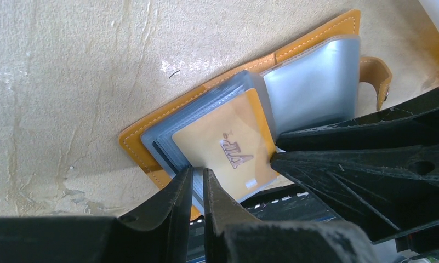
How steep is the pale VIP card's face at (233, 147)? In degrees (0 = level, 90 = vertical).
4°

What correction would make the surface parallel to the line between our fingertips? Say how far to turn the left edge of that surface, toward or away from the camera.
Turn it 18° away from the camera

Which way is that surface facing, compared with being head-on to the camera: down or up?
Down

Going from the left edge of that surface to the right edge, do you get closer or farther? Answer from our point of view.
Farther

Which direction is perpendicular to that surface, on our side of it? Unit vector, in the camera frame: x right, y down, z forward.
[0.35, 0.50, -0.79]

